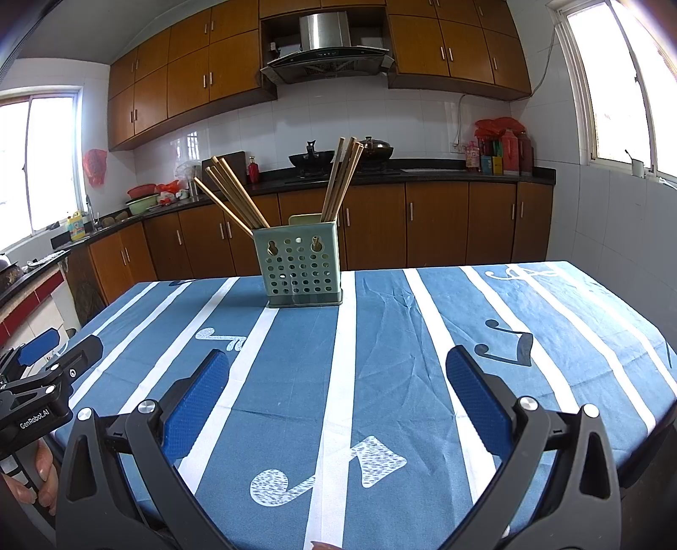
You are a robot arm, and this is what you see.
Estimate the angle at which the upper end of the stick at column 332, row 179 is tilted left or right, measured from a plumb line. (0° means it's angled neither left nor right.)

right by 18°

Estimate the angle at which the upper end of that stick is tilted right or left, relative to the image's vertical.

right by 14°

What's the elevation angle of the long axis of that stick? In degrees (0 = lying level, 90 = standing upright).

65°

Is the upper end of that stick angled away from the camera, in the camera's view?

no

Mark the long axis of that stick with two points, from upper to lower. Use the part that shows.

column 343, row 137 and column 321, row 221

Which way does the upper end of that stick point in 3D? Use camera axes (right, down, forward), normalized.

(0.23, -0.73, -0.64)

